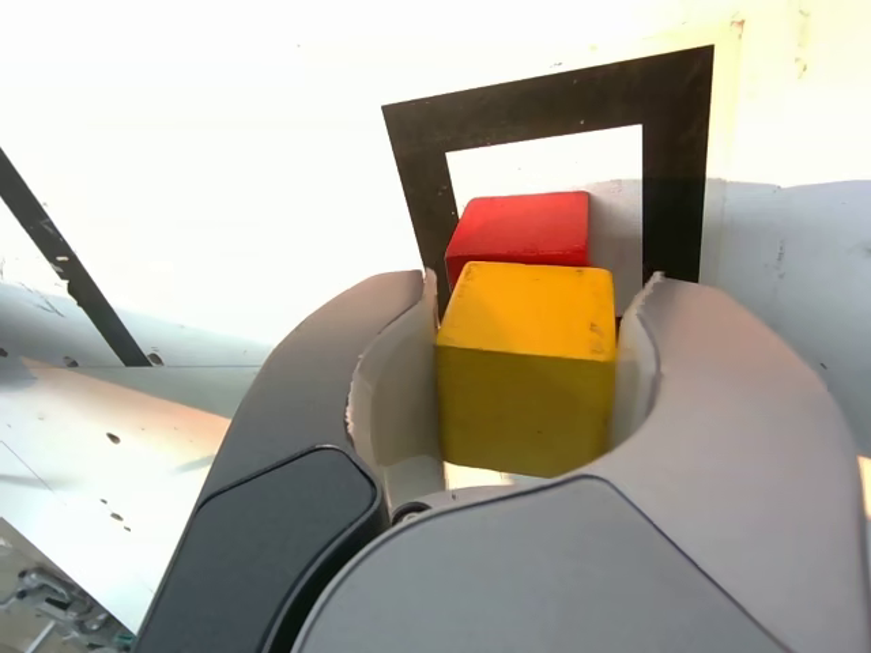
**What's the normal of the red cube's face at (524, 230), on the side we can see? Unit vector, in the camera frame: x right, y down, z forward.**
x=-0.16, y=-0.80, z=-0.58

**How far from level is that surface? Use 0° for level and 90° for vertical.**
90 deg.

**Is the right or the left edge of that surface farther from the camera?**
Left.

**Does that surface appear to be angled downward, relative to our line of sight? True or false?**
False.

